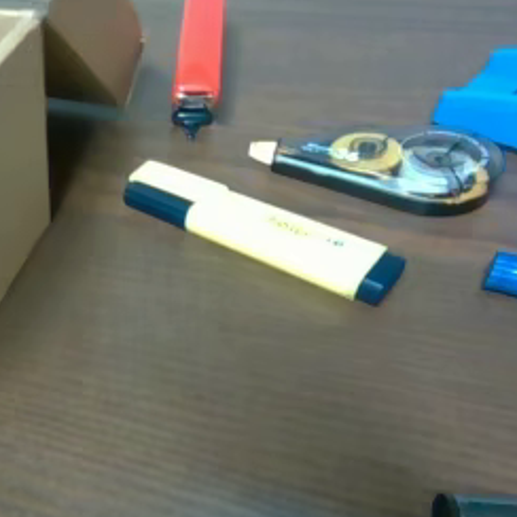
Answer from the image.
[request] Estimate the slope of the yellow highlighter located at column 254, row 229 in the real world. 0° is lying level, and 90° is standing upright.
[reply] 1°
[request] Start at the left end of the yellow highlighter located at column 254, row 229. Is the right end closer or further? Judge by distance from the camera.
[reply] Closer
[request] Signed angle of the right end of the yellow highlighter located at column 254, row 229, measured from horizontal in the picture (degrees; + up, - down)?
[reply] -23
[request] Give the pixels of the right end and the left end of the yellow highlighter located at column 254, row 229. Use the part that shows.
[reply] column 393, row 287 and column 130, row 176
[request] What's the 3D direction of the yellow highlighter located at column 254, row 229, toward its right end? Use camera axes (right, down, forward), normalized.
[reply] (0.86, 0.43, -0.26)
